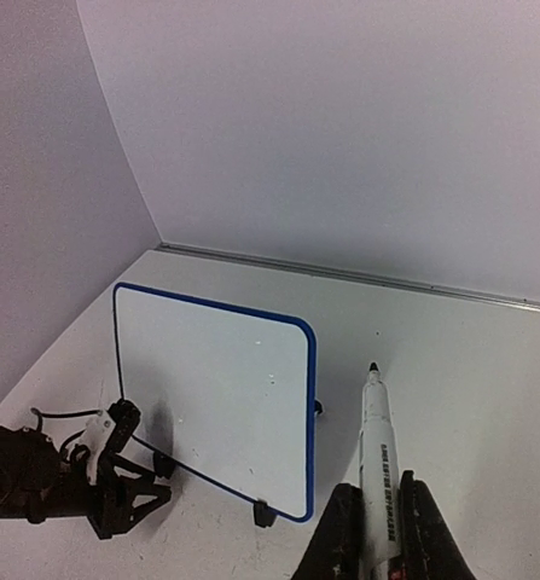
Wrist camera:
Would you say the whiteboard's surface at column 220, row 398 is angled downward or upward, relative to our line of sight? Downward.
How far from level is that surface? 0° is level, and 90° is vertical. 57 degrees.
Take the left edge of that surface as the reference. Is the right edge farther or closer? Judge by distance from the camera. Closer.
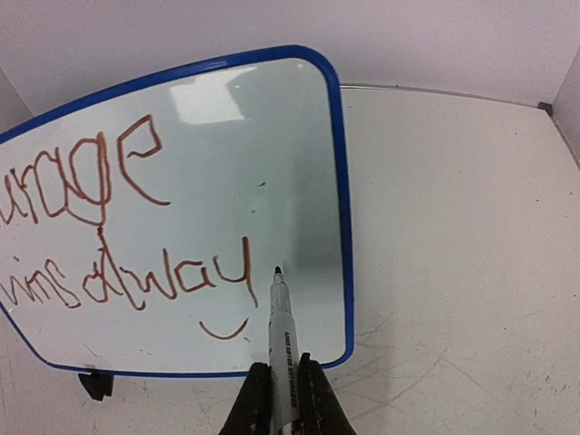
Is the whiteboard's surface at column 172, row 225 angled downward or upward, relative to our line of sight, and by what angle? Downward by 29 degrees.
